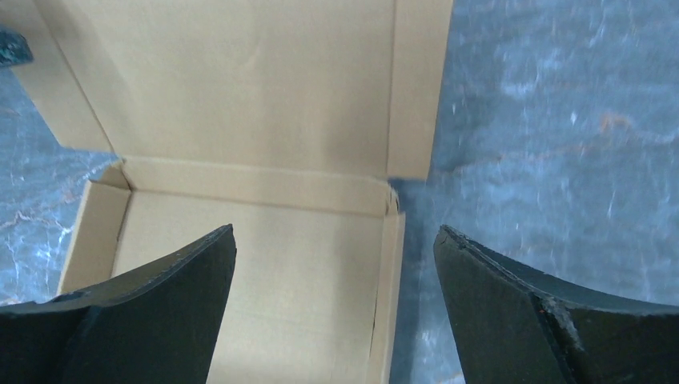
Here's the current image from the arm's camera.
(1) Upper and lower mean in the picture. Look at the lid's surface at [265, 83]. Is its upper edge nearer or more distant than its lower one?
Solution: Nearer
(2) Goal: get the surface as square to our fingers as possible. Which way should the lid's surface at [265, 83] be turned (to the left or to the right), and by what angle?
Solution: Turn it 12 deg to the right
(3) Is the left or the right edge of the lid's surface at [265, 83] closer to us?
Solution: The right edge
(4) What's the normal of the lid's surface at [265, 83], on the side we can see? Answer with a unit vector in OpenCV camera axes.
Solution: (-0.20, 0.65, -0.73)
